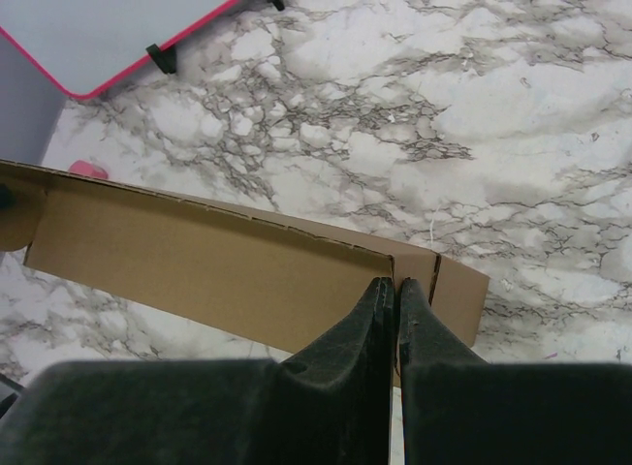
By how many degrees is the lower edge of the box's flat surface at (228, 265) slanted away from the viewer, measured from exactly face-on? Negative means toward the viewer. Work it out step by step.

Normal (right, down, forward): (-0.52, -0.06, -0.85)
Result: 0

